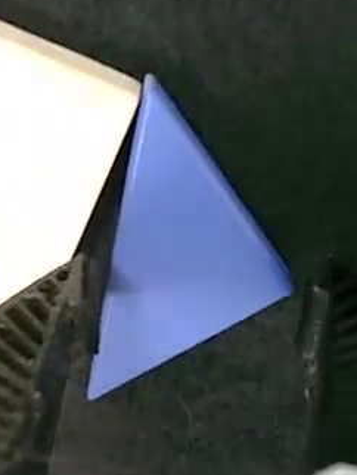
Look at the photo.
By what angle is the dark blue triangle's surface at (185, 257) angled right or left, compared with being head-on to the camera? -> right by 1 degree
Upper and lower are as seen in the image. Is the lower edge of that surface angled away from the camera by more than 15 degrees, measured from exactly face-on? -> yes
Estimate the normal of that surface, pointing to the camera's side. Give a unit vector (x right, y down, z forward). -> [0.01, 0.48, -0.88]
